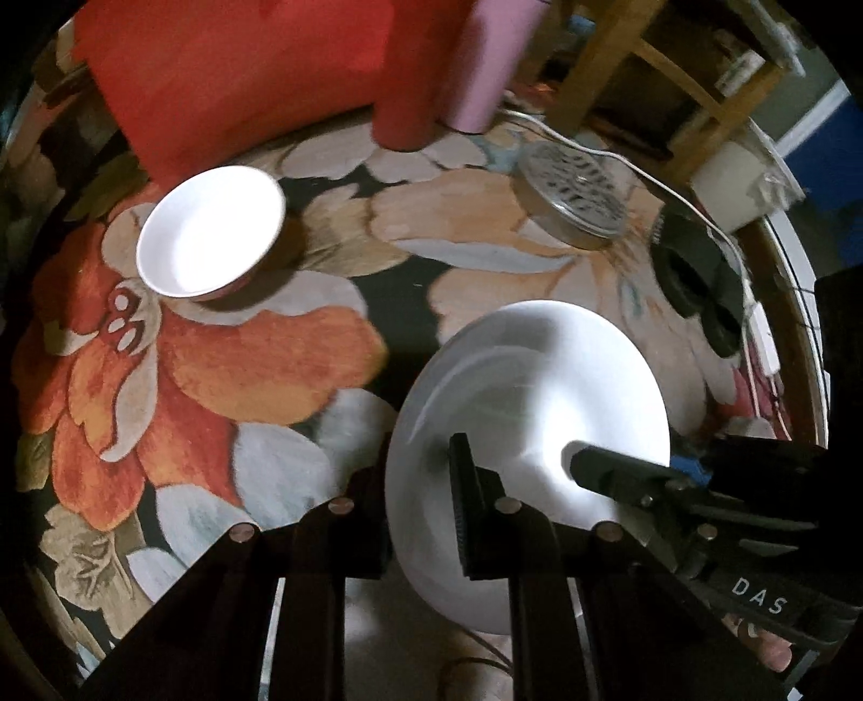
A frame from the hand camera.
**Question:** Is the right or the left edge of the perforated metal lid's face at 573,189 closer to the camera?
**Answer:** Left

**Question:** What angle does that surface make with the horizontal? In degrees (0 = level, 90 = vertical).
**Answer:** 1 deg

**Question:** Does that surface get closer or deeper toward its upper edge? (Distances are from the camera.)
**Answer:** Deeper

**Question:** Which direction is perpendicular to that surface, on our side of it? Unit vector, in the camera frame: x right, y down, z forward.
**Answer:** x=0.23, y=-0.33, z=-0.92

